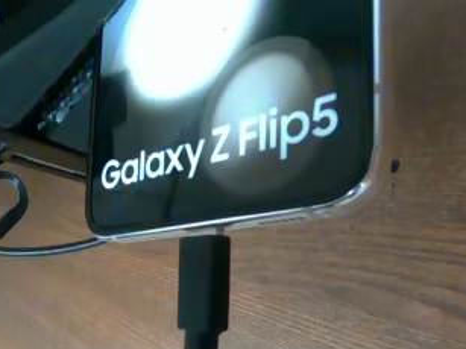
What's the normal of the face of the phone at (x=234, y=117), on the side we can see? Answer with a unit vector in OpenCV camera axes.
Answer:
x=-0.59, y=-0.24, z=-0.77
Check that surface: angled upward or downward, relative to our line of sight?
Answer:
up
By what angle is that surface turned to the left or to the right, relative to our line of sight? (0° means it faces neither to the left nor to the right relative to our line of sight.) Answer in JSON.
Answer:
{"direction": "left", "degrees": 39}
